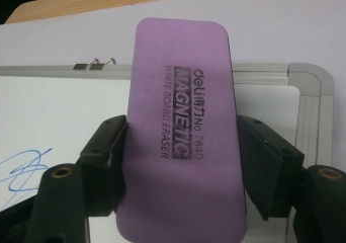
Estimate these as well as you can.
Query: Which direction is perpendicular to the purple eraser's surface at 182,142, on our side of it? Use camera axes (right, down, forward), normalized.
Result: (0.04, -0.32, -0.95)
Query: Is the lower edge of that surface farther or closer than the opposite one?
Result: Closer
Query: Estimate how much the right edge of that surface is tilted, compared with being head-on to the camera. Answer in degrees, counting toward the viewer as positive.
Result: -5
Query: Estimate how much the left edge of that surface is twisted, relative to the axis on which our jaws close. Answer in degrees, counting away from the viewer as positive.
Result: 2
